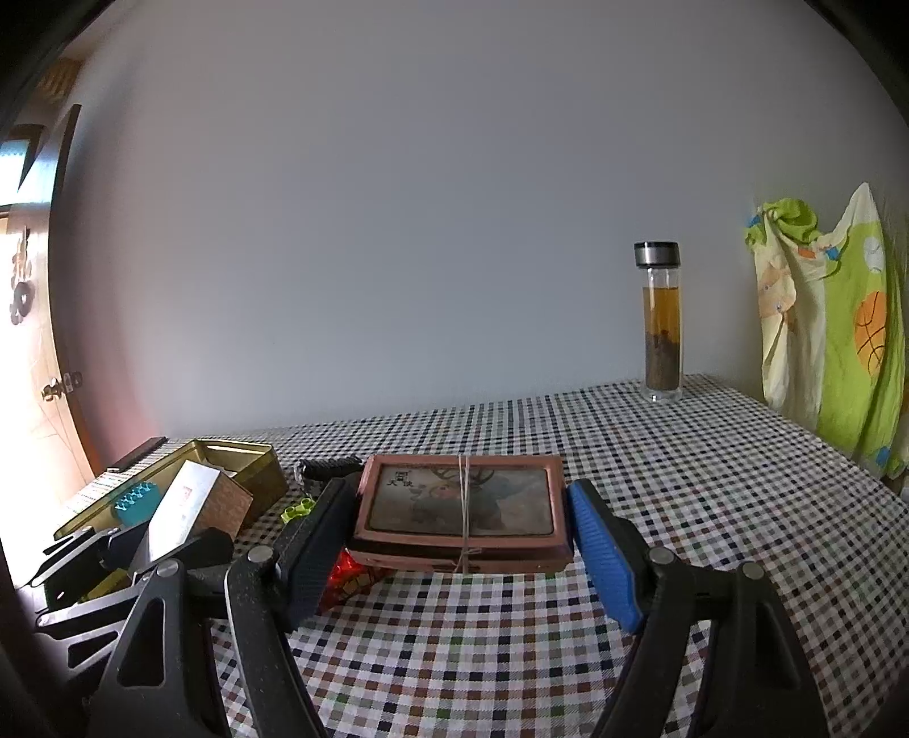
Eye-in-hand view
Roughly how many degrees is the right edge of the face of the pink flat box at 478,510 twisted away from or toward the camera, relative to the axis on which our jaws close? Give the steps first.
Normal (right, down, forward): [-0.02, -0.82, -0.58]
Line between the fingertips: [1.00, 0.00, -0.01]
Result: 1° toward
